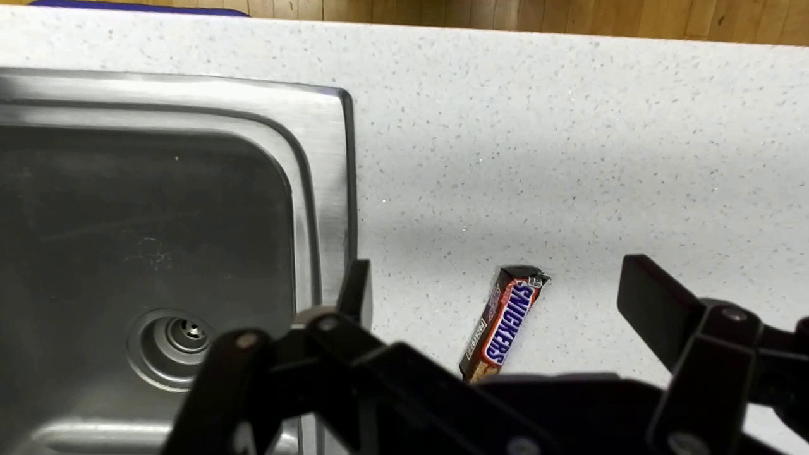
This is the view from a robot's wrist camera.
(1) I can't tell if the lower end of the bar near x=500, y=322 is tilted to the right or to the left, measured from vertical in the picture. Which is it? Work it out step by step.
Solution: Ends: lower x=469, y=383; upper x=529, y=263
Result: left
